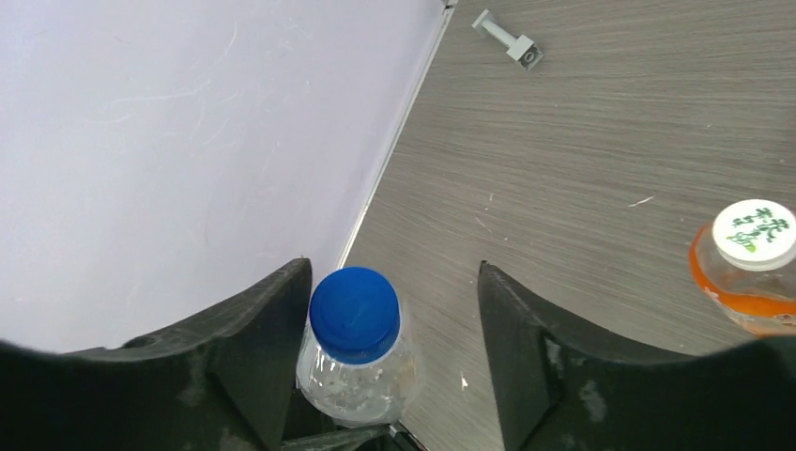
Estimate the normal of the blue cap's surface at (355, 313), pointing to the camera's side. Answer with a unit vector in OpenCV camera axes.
[-0.03, -0.49, -0.87]

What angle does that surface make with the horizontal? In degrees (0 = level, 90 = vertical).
42 degrees

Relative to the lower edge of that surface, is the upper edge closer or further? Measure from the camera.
Further

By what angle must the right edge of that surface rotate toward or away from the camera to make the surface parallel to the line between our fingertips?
Turn it 2 degrees away from the camera

